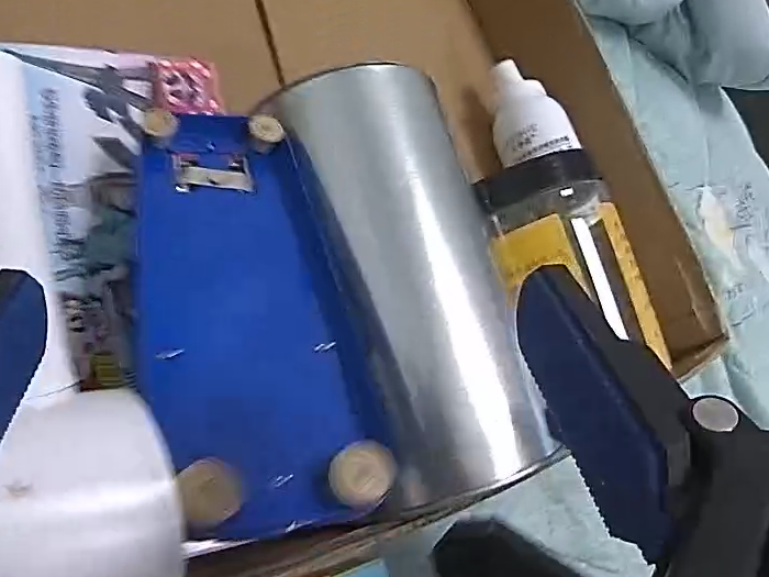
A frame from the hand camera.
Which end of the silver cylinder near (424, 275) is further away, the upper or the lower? The upper end.
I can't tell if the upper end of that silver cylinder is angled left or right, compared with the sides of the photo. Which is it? Left.
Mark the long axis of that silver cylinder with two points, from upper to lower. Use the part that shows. (359, 60) and (483, 490)
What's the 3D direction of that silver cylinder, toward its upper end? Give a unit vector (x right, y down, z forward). [-0.26, -0.95, 0.20]
